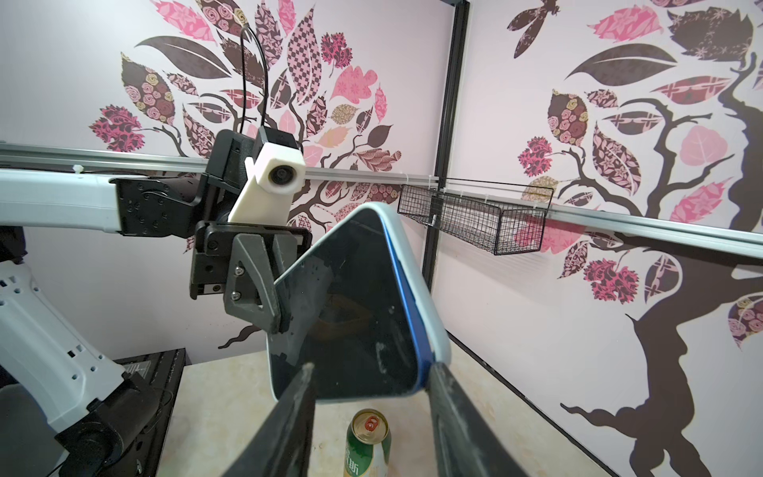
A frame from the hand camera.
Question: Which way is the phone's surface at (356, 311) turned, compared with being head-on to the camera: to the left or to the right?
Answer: Left.

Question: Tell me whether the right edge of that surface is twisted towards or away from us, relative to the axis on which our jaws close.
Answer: Towards.

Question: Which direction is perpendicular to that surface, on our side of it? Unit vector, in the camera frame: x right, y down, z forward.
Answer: x=-0.73, y=-0.03, z=-0.68

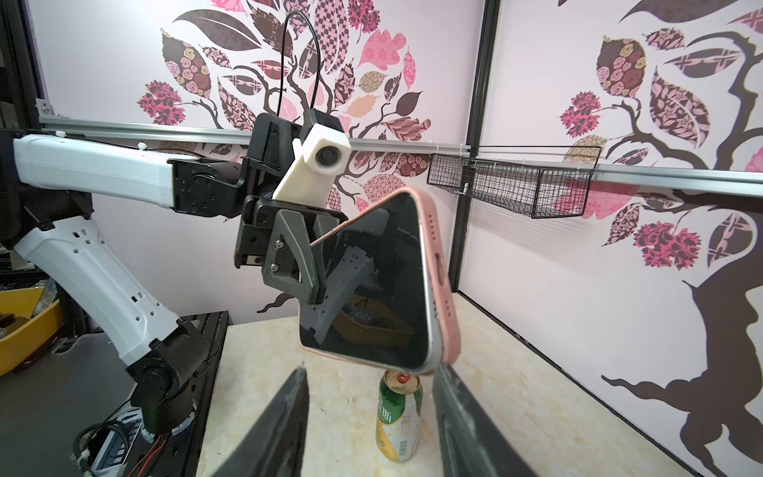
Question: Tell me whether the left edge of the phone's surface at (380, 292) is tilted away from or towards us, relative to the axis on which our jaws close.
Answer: Away.

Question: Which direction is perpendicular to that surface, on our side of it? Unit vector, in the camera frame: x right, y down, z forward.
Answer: x=-0.83, y=-0.10, z=-0.55

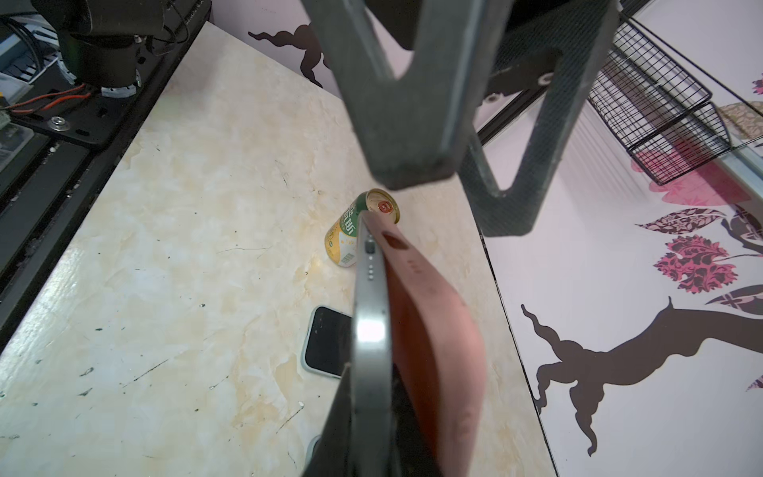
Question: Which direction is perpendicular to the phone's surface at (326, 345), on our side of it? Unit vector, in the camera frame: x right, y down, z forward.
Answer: x=0.57, y=-0.48, z=-0.67

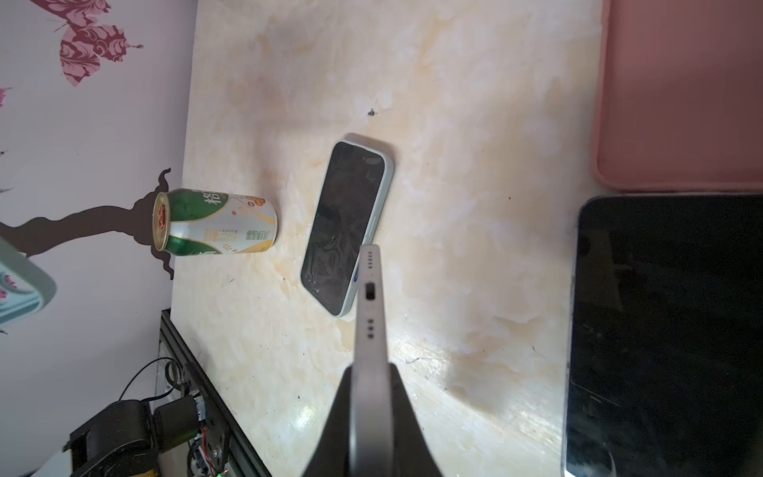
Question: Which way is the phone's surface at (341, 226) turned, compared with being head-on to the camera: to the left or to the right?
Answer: Left.

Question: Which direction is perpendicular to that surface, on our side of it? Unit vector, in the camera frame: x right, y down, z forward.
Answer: x=-0.63, y=0.01, z=-0.78

